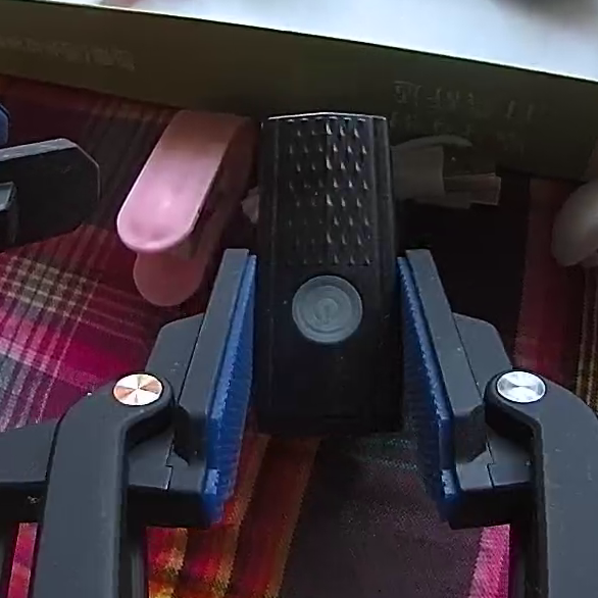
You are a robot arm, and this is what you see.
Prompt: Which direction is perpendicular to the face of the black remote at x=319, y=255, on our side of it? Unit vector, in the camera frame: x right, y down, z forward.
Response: (-0.07, -0.24, -0.97)

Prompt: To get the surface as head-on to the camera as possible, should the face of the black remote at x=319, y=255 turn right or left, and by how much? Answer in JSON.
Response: {"turn": "right", "degrees": 3}

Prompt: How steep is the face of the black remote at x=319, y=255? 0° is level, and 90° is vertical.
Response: 11°

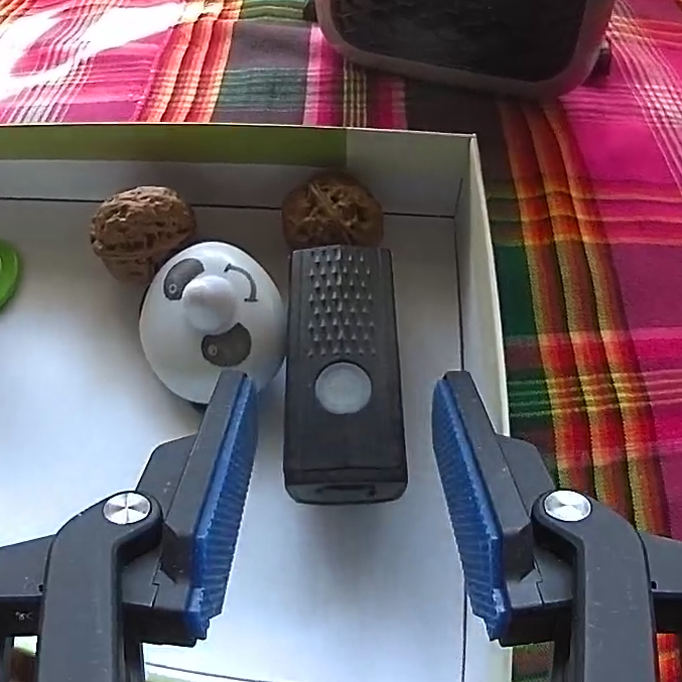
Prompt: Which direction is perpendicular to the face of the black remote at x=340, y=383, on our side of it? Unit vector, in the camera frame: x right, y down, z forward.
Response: (-0.04, -0.48, -0.88)

